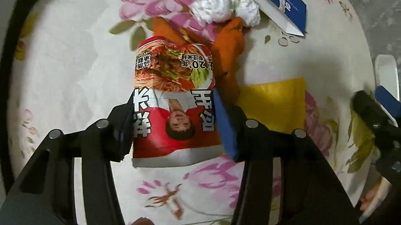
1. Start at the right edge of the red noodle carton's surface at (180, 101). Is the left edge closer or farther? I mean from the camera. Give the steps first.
Normal (right, down, forward): (0.48, -0.25, -0.84)
Result: Closer
